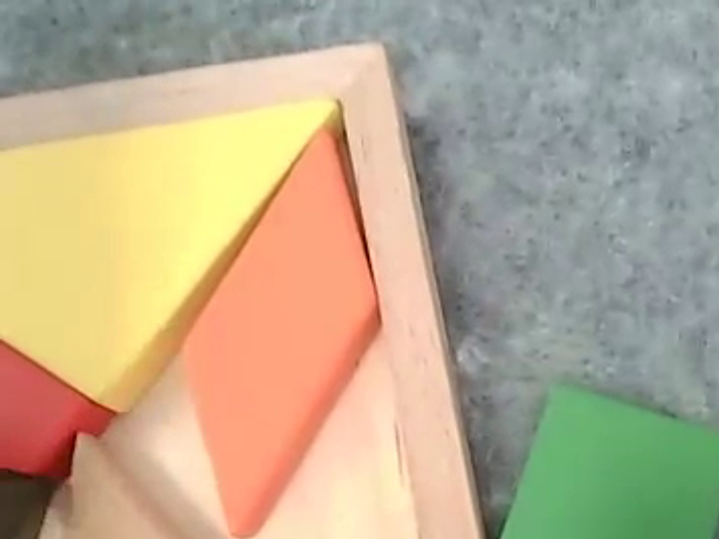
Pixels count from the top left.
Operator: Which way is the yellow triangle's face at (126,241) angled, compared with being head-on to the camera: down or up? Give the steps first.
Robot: Normal (right, down, forward): [-0.23, -0.37, -0.90]
Result: Up.
